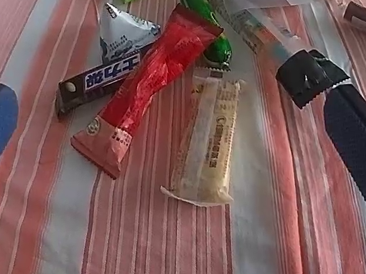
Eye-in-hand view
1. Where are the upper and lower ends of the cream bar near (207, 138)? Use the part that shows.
(219, 70) and (193, 205)
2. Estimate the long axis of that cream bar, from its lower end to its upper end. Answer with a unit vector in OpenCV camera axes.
x=0.20, y=-0.85, z=0.48
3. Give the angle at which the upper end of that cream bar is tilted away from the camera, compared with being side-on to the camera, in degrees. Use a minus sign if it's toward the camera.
30
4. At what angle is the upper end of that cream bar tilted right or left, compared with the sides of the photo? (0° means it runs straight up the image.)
11 degrees right
